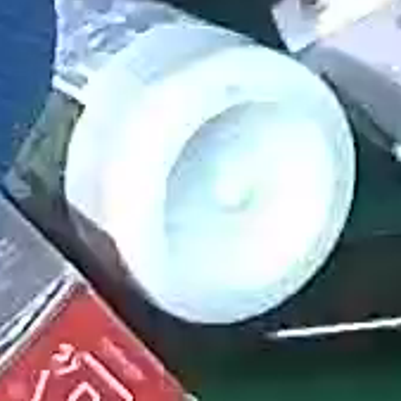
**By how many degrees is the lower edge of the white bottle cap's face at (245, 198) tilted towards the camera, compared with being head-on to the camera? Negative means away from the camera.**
-19

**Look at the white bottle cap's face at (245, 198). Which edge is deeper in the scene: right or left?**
right

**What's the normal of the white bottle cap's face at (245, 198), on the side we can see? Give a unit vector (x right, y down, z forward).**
x=0.46, y=0.29, z=-0.84

